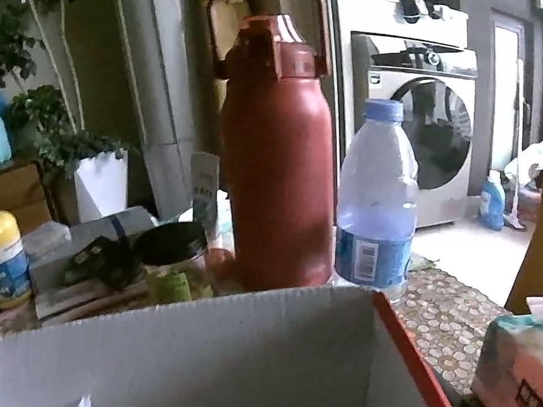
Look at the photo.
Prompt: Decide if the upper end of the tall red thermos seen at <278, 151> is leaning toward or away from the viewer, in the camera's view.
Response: toward

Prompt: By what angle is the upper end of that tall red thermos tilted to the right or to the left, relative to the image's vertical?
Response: 4 degrees left

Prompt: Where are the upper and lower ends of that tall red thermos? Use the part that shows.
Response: <267, 15> and <284, 290>

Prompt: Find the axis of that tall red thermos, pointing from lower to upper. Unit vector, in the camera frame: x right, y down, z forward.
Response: (-0.04, -0.97, -0.25)

